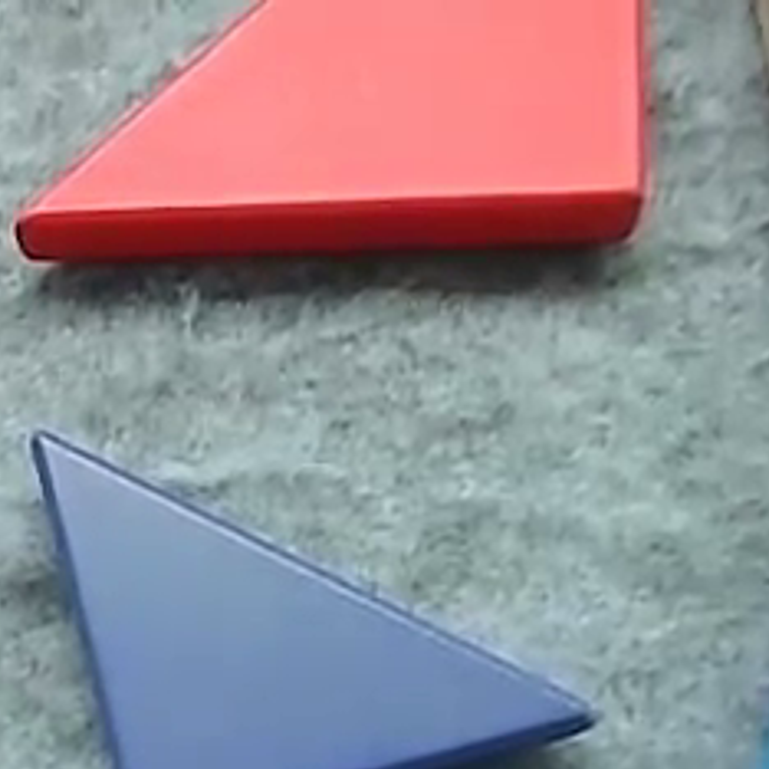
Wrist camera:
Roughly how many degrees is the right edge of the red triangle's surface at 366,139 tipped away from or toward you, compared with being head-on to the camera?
0°.
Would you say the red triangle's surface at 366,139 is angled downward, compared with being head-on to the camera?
No.
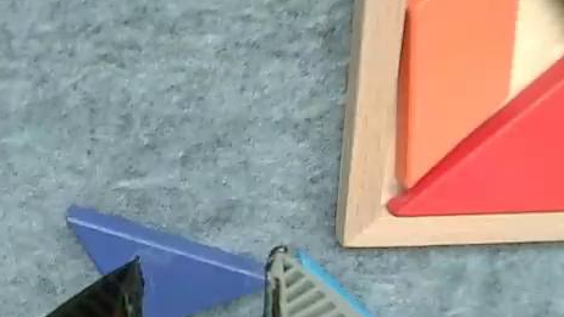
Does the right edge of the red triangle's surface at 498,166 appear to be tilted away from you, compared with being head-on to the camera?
Yes.
